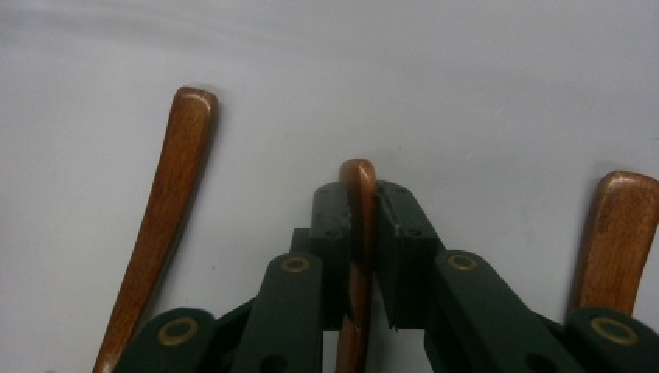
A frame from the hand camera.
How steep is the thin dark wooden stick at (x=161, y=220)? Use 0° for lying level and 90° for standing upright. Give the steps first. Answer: Ends: upper (x=205, y=92); lower (x=109, y=372)
Axis, lower to upper (right, down, forward): (0.32, -0.95, 0.01)
Up: (-0.11, -0.09, -0.99)
Result: 3 degrees
